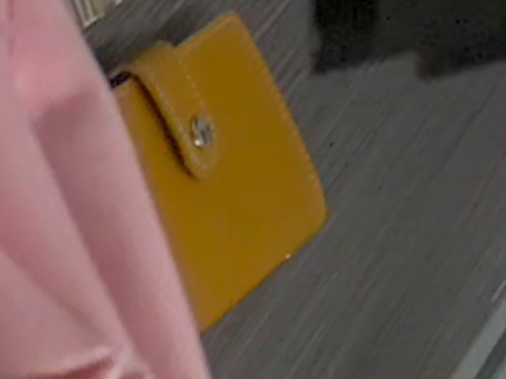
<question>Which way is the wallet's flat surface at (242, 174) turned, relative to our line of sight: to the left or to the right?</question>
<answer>Right.</answer>
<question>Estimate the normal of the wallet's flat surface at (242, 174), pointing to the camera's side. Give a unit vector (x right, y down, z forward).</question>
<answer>(0.78, -0.33, -0.53)</answer>
